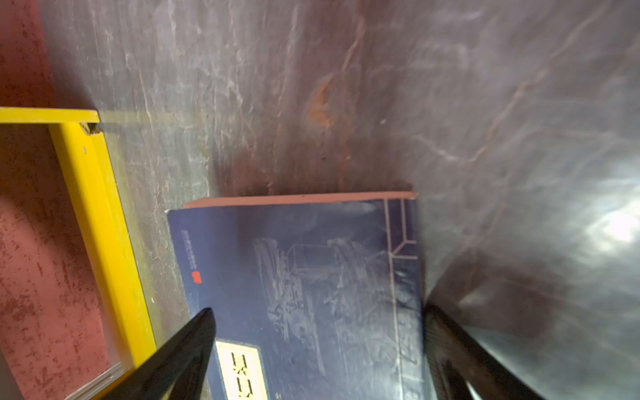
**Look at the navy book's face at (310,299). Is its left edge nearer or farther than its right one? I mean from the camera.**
Farther

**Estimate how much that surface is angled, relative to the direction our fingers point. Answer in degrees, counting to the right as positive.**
-24

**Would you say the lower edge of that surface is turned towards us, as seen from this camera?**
No

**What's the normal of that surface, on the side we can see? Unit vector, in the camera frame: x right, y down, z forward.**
(-0.37, 0.24, -0.90)

